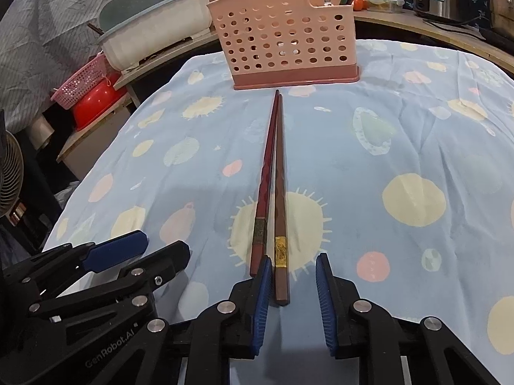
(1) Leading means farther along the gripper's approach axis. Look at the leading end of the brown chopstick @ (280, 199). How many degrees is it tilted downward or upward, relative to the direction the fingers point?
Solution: up by 35 deg
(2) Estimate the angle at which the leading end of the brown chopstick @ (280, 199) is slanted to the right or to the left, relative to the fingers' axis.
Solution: left by 3 deg
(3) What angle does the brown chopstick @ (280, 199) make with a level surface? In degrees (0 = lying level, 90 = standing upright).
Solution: 1 deg
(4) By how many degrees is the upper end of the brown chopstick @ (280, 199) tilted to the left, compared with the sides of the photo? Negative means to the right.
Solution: 1
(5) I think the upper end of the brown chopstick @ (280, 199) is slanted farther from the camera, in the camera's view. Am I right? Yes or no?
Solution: yes
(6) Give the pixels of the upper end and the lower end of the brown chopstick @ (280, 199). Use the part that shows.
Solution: (280, 94) and (282, 305)
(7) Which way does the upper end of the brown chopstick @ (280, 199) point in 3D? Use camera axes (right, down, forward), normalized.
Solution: [0.06, -0.73, 0.68]
